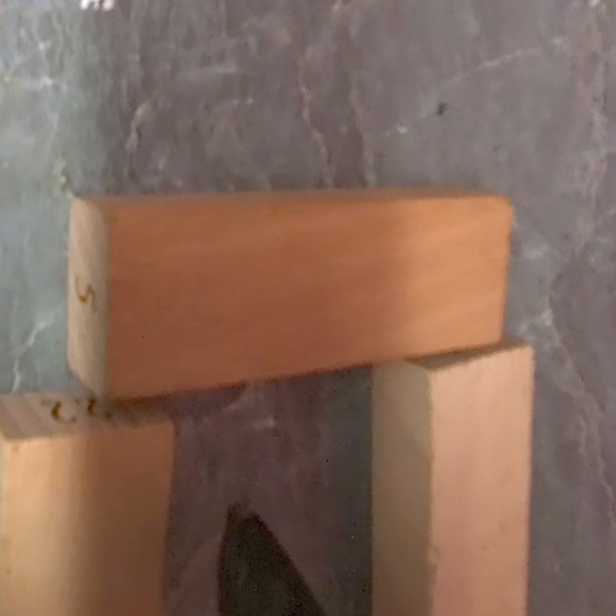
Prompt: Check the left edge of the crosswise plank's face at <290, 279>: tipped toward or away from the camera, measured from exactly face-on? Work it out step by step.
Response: Normal (right, down, forward): (0.64, 0.22, -0.74)
Result: Toward.

